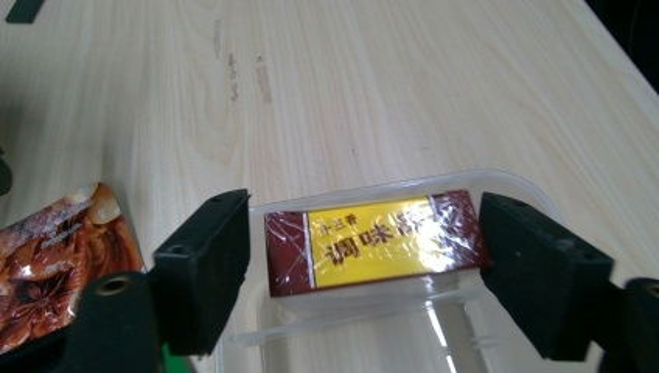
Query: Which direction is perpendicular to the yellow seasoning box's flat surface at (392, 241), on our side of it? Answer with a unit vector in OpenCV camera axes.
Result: [0.07, -0.37, -0.93]
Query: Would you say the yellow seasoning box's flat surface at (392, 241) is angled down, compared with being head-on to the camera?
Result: no
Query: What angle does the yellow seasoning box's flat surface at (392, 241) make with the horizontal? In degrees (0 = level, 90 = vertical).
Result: 4°
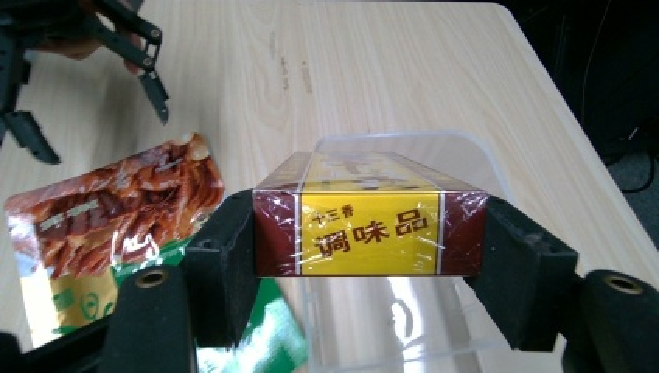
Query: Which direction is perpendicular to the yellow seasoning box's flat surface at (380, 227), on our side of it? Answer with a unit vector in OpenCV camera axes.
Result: [0.03, 0.18, -0.98]
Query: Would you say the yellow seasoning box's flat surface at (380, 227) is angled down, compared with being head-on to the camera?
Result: yes
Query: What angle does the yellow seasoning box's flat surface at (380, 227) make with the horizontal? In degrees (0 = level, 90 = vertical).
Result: 39°
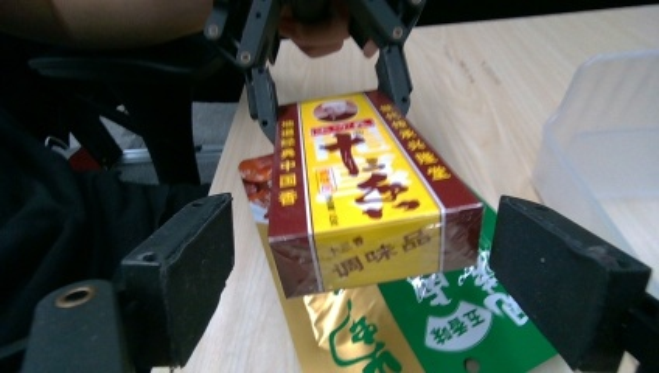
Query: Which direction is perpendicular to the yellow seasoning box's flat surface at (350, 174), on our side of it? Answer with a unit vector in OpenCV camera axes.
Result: [-0.11, -0.81, -0.58]
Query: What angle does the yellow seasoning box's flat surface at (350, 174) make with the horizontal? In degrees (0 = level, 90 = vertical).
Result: 10°
